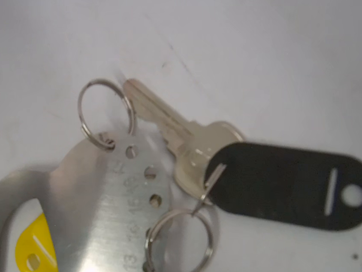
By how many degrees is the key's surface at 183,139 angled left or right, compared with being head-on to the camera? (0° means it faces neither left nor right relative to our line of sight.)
Left by 1°
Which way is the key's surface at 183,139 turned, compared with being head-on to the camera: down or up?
Up
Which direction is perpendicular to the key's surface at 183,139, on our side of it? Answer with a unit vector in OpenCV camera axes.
x=-0.02, y=-0.33, z=-0.95
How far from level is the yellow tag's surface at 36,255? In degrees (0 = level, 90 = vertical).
3°
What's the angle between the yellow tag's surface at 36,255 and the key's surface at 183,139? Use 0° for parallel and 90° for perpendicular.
3°
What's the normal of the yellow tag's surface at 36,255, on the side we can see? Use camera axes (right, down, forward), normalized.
x=-0.07, y=-0.29, z=-0.95
